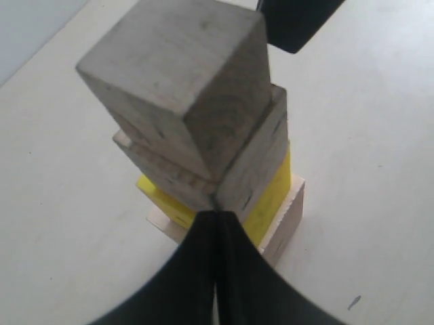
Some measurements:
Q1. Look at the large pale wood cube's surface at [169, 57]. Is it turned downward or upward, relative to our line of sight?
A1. up

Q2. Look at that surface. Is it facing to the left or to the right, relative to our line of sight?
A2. left

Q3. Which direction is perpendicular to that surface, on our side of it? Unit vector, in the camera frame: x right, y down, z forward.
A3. (-0.16, -0.45, -0.88)

